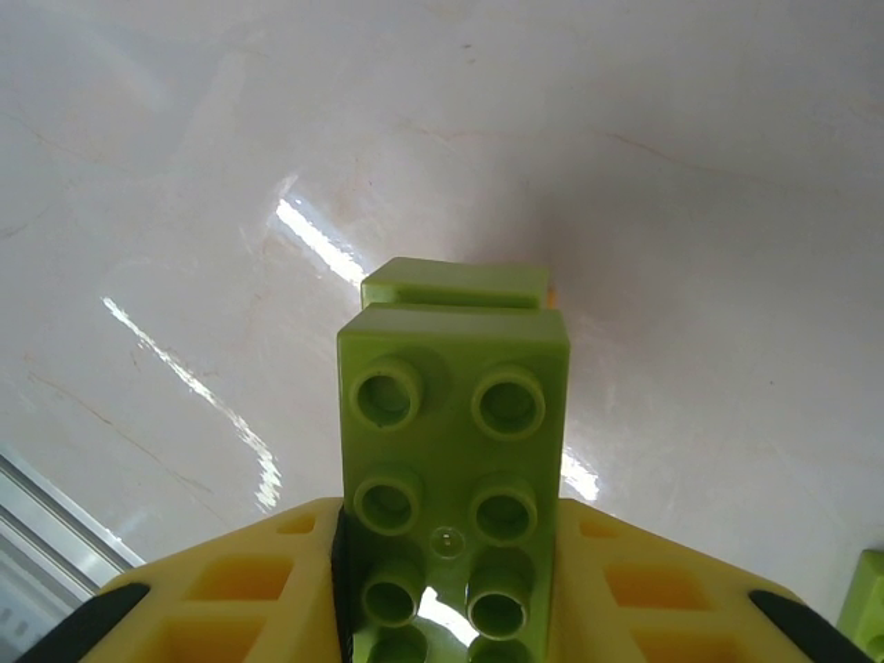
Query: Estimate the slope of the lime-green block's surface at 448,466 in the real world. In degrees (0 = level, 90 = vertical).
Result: 11°
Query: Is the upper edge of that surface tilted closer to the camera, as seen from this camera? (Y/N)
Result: Y
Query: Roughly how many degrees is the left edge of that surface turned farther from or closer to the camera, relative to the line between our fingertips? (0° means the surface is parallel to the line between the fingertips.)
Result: 6° farther
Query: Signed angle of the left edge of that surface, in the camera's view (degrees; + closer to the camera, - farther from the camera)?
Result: -7
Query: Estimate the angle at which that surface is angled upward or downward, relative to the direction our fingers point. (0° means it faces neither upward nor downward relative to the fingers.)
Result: 12° up
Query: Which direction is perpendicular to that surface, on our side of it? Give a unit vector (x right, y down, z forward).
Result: (-0.12, 0.25, -0.96)
